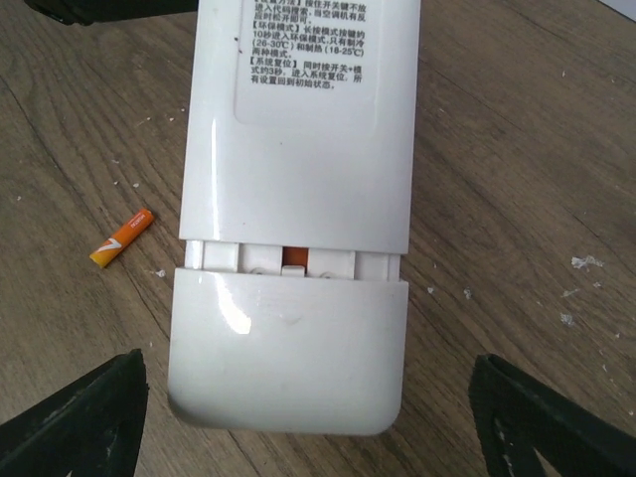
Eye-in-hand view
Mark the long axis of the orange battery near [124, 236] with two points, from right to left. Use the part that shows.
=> [151, 212] and [96, 262]
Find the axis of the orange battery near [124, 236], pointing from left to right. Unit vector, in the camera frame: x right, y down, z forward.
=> x=0.57, y=-0.70, z=0.44
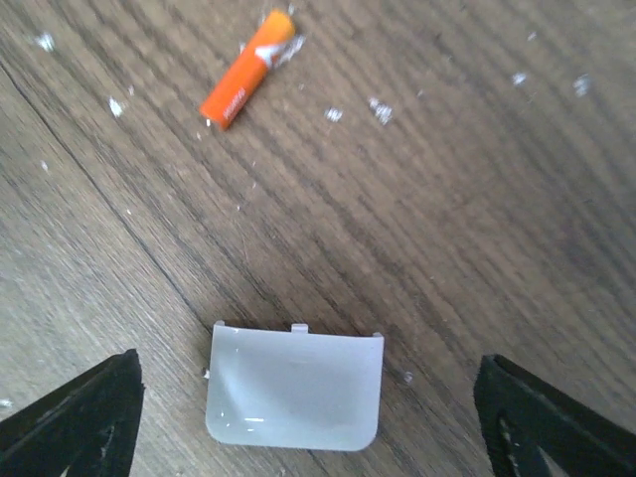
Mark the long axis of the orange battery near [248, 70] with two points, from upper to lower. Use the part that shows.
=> [287, 15] and [212, 122]
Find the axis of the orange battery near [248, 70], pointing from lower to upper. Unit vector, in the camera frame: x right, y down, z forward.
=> x=0.55, y=-0.83, z=0.06
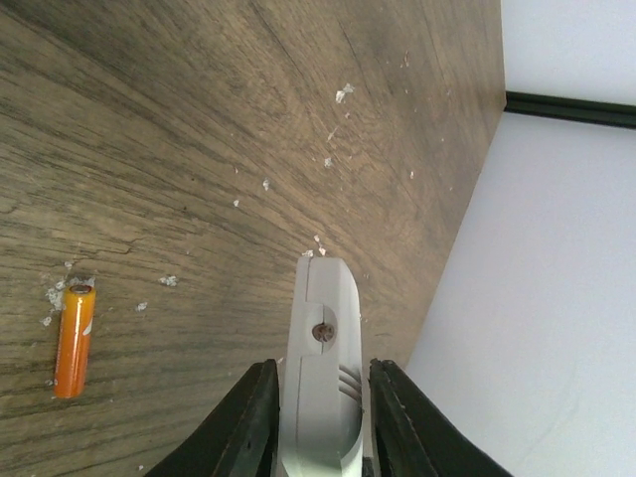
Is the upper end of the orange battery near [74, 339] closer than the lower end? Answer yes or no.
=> yes
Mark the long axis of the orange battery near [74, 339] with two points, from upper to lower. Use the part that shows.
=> [80, 284] and [67, 397]
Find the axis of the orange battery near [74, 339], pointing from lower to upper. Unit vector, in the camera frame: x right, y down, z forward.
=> x=0.24, y=-0.95, z=-0.20
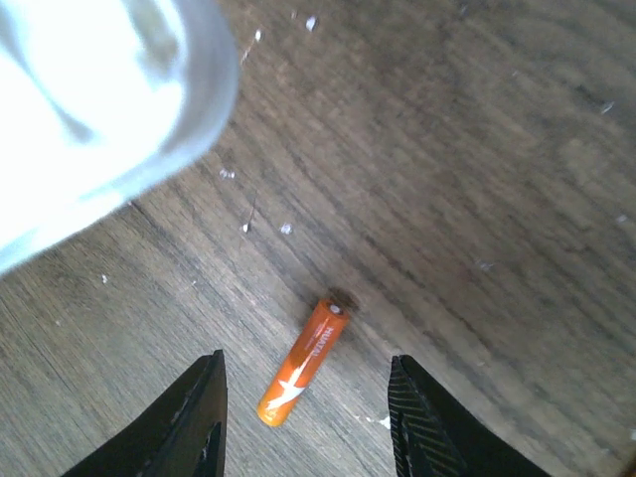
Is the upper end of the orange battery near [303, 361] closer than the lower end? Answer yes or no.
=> yes
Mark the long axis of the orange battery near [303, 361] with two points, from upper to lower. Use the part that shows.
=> [338, 303] and [266, 423]
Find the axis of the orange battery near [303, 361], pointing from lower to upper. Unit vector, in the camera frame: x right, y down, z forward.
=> x=0.48, y=-0.85, z=-0.20
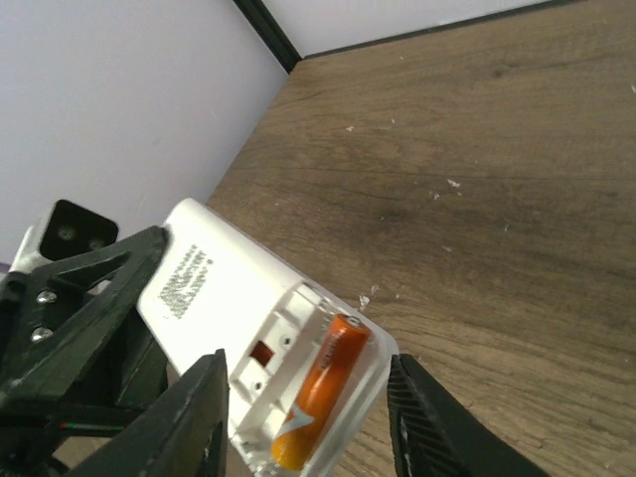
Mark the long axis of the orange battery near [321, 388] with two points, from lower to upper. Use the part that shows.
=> [284, 468] and [354, 316]
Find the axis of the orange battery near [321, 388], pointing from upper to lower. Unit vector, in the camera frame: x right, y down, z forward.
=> x=-0.42, y=0.91, z=0.00
